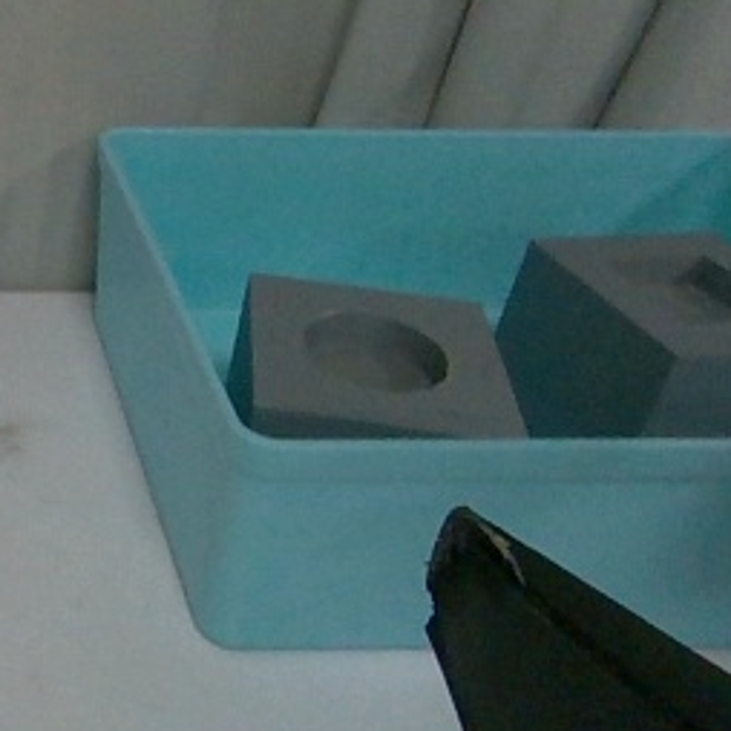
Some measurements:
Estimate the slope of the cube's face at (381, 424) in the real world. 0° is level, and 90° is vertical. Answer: 1°
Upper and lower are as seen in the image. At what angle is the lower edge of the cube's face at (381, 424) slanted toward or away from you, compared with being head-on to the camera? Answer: 52° toward
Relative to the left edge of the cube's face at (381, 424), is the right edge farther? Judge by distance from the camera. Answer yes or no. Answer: yes
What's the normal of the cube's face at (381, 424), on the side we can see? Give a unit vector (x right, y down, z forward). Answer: (0.24, -0.79, -0.56)
